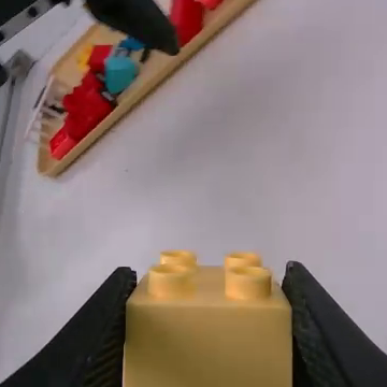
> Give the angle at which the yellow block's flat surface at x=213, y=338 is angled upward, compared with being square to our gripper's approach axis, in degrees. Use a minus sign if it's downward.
25
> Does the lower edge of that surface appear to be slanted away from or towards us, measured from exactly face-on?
away from us
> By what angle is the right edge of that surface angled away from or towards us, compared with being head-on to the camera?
1 deg towards us
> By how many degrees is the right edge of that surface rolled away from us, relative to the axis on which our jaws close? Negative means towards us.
-1
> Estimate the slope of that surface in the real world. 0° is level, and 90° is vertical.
52 deg
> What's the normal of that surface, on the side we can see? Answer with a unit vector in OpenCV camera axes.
[-0.06, 0.16, -0.99]
